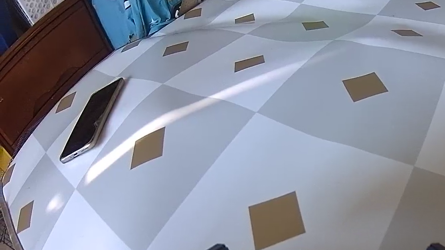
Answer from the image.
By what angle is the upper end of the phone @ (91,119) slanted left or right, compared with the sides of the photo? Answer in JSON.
{"direction": "right", "degrees": 30}
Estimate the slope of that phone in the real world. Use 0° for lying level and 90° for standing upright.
1 deg
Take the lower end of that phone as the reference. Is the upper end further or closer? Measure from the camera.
Further
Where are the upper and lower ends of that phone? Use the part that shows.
(119,75) and (67,166)
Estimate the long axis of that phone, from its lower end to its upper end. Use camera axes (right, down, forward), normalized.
x=0.16, y=-0.68, z=0.72
